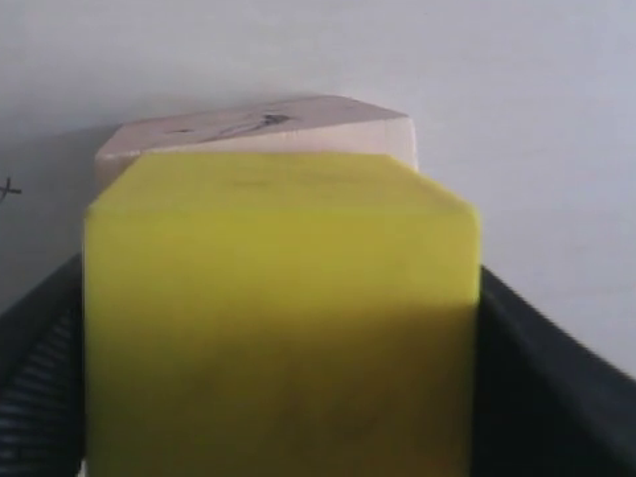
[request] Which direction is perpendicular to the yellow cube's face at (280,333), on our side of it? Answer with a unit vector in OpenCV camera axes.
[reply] [0.16, 0.24, -0.96]
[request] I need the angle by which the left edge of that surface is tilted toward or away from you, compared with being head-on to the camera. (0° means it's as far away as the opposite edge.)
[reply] Toward by 7°.
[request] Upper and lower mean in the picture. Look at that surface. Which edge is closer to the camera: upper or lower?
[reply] Upper.
